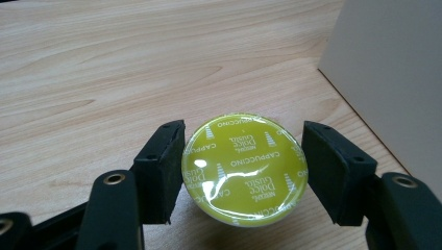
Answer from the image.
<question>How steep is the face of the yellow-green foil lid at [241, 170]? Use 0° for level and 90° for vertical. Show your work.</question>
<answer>Normal (right, down, forward): (0.00, -0.58, -0.81)
Up: (0.01, -0.58, -0.81)
Result: 0°</answer>
